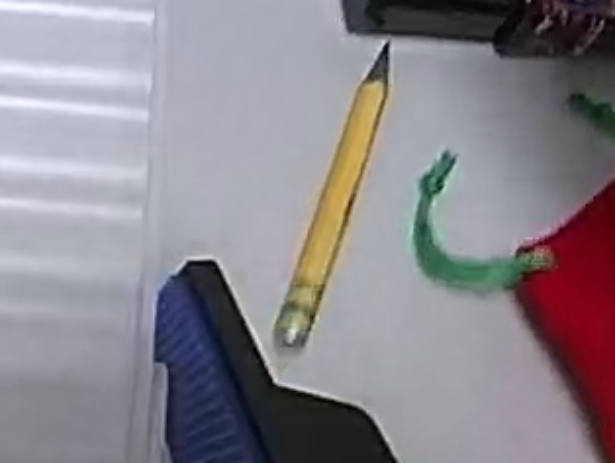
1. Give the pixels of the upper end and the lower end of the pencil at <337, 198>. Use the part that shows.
<386, 45> and <284, 349>
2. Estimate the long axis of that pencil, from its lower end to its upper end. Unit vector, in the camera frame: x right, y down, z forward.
(0.28, -0.81, 0.51)
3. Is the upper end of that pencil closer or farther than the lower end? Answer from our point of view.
farther
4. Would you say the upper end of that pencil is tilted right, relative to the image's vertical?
yes
